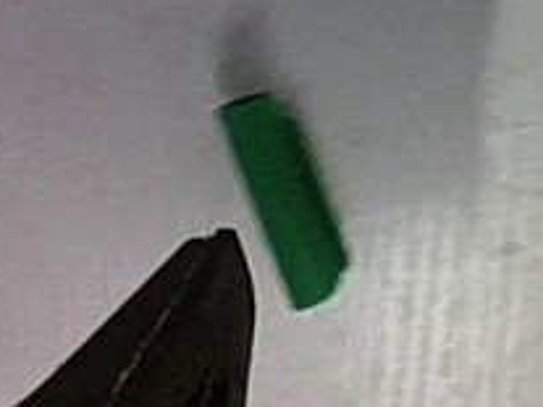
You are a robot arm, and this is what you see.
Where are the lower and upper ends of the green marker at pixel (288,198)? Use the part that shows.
(329,301) and (251,94)
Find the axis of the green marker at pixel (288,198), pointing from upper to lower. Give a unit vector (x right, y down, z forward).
(0.33, 0.91, 0.25)
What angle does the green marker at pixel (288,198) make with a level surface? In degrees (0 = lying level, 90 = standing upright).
3 deg
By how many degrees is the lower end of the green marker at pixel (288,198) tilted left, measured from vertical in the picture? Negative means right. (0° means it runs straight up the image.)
-21
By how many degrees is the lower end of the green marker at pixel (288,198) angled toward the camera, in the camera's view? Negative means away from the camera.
-15
